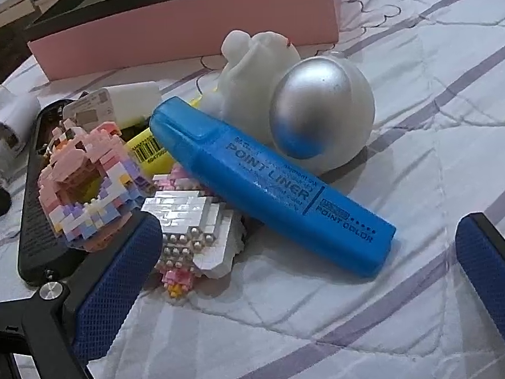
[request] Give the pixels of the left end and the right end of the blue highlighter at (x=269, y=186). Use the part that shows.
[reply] (x=155, y=108) and (x=386, y=258)
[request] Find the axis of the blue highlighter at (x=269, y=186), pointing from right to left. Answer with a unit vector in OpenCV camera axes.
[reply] (-0.81, -0.54, 0.25)
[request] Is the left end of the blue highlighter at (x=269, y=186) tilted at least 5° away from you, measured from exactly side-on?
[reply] Yes
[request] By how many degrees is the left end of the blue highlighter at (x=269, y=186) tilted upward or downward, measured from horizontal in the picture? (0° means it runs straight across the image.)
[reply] 33° up
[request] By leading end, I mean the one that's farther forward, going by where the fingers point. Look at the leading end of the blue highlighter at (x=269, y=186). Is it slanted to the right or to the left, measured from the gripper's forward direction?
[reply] Left
